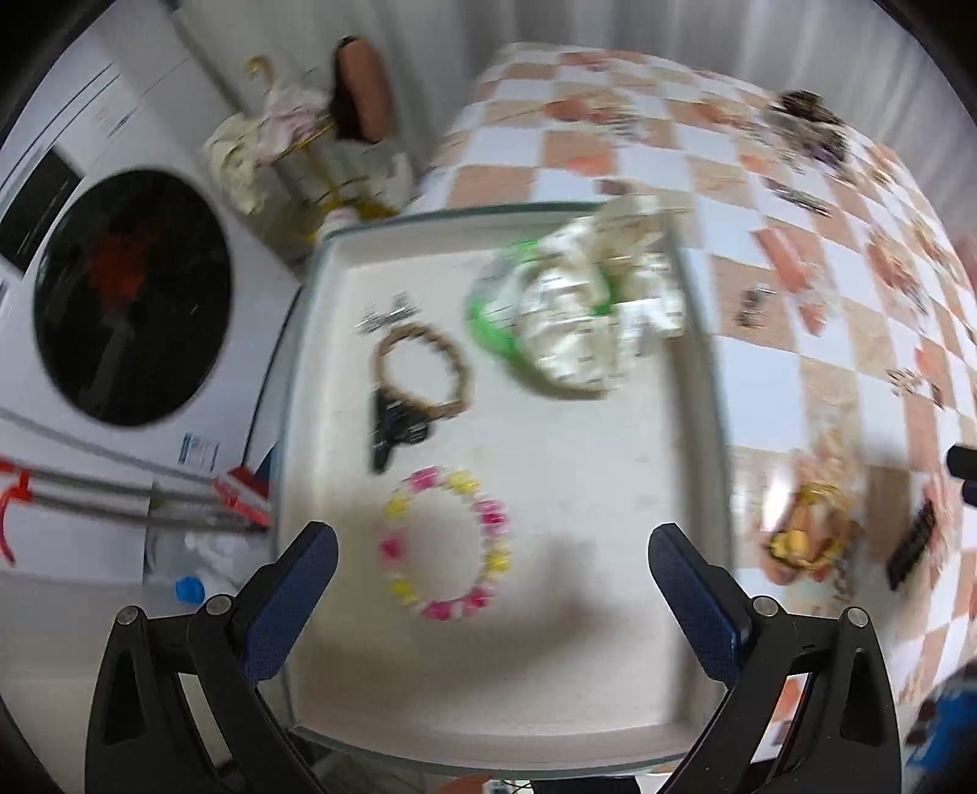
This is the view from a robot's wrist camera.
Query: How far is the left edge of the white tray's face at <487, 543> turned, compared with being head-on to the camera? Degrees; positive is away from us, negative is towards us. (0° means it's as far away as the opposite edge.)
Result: 7
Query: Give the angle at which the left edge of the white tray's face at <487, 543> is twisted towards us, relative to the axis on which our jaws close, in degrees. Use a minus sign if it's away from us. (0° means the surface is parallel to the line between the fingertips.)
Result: -7
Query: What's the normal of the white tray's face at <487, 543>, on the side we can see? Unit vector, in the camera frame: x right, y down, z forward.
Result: [-0.12, -0.32, -0.94]
